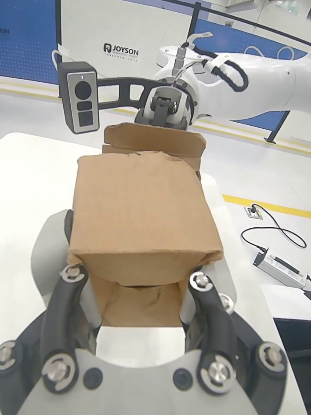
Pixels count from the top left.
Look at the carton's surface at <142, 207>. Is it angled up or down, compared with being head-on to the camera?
up
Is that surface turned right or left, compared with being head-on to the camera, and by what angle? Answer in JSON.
{"direction": "right", "degrees": 4}
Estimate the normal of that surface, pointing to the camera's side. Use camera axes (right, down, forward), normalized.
x=0.10, y=-0.66, z=-0.75
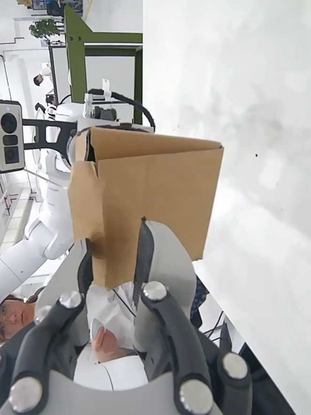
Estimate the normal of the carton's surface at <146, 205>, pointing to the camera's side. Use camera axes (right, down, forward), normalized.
x=0.53, y=0.25, z=-0.81
